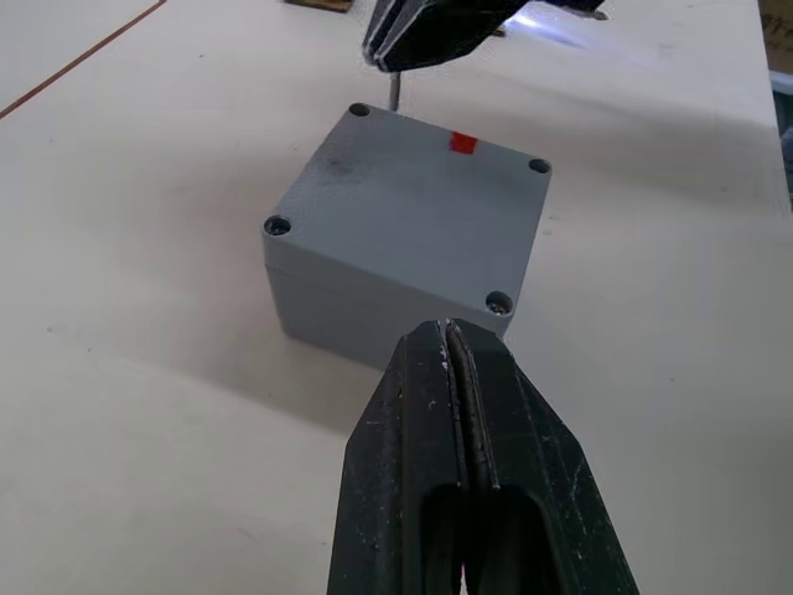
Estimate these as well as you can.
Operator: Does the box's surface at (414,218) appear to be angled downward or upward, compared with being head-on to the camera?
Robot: upward
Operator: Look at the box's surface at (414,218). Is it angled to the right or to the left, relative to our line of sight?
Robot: to the right
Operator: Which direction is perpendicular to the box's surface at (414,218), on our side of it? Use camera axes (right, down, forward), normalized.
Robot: x=0.11, y=-0.56, z=-0.82
